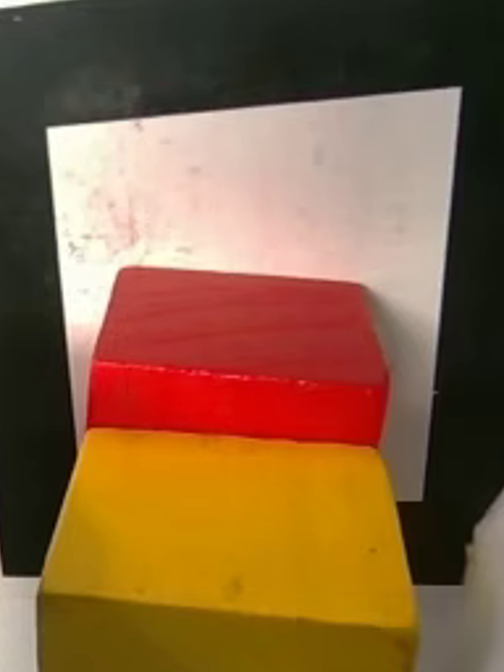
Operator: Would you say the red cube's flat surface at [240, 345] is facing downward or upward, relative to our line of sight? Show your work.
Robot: Normal (right, down, forward): [0.11, -0.92, -0.39]
Result: upward
